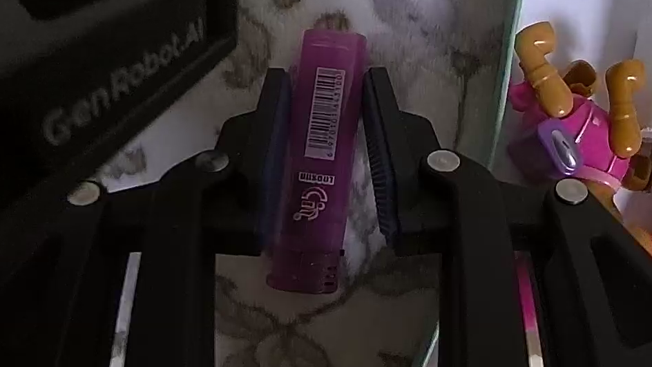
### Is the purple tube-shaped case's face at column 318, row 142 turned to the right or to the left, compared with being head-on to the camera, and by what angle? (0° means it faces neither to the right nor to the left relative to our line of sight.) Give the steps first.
Normal (right, down, forward): [-0.02, 0.11, -0.99]
Result: 2 degrees left

